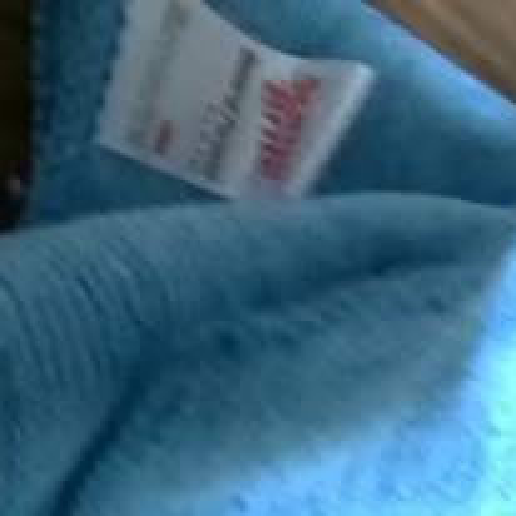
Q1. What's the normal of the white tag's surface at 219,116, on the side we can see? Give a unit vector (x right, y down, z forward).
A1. x=0.49, y=0.10, z=-0.87

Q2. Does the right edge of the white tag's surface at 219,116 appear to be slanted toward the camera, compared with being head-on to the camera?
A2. No.

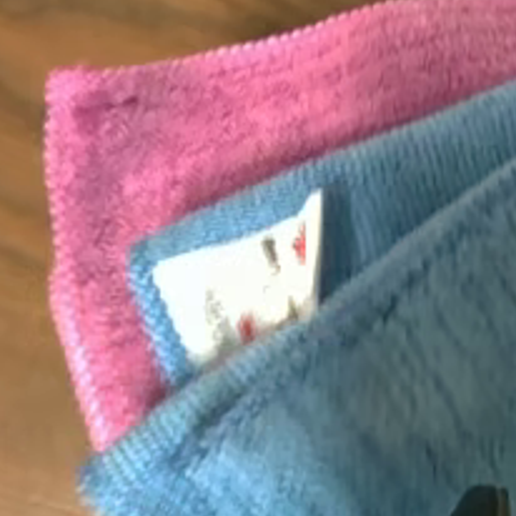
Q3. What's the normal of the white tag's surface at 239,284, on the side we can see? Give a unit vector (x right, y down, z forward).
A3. x=-0.23, y=-0.31, z=-0.92

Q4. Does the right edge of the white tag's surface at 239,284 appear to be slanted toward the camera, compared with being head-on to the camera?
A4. Yes.

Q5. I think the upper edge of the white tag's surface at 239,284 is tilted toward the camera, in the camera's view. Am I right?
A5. No.

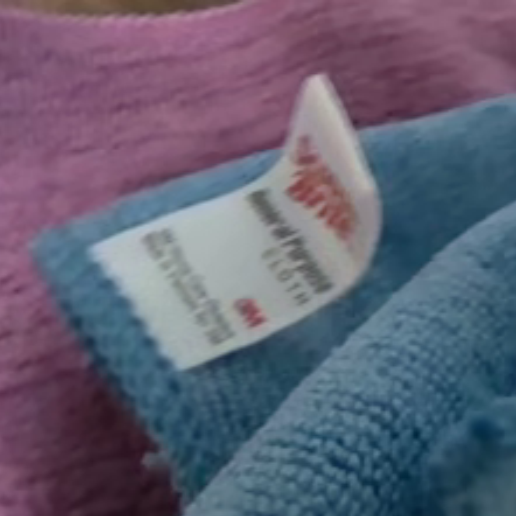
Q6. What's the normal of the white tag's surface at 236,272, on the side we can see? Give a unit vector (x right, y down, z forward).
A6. x=0.06, y=-0.55, z=-0.83

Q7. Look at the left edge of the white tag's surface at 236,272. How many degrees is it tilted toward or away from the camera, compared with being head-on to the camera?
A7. 2° toward the camera.

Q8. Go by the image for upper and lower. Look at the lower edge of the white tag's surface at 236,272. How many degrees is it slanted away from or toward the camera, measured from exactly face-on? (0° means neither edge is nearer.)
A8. 33° toward the camera.

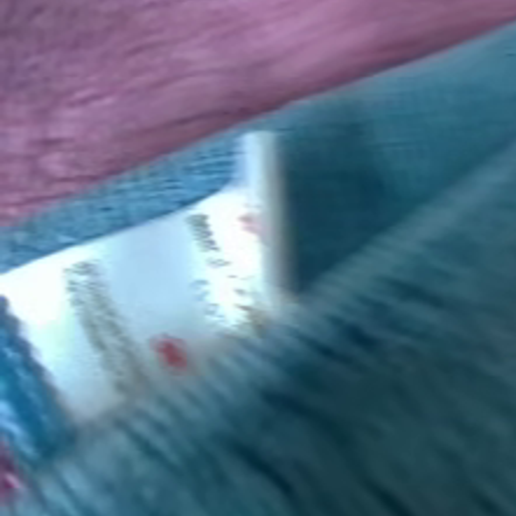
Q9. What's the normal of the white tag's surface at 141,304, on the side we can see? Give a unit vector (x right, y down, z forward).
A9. x=-0.23, y=-0.04, z=-0.97

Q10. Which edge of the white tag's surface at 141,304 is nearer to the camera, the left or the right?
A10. The right edge.

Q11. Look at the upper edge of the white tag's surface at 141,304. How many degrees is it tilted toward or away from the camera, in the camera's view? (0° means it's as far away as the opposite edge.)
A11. 0°.

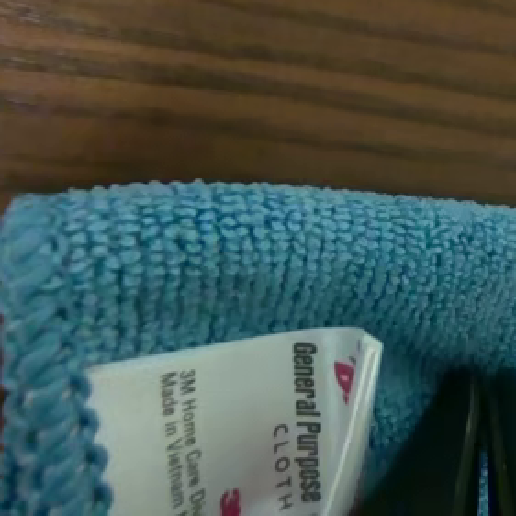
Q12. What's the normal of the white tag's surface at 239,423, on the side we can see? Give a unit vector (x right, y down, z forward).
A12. x=0.15, y=0.07, z=-0.99

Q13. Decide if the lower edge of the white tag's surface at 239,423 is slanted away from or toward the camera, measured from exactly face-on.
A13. Away from the camera.

